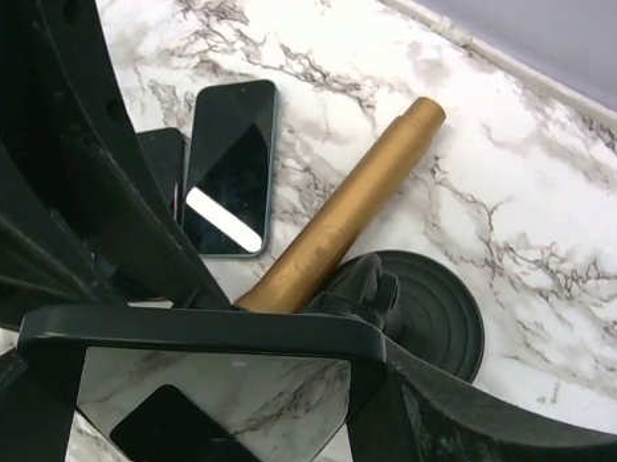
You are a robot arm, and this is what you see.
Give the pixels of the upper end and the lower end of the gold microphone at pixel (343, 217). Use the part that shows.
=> (434, 101) and (259, 323)
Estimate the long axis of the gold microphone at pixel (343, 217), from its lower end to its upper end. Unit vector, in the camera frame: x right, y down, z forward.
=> [0.61, -0.77, 0.19]
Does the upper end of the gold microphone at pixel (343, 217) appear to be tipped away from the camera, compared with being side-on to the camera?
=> Yes.
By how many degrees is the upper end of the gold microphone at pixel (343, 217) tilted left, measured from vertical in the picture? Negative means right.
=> -38
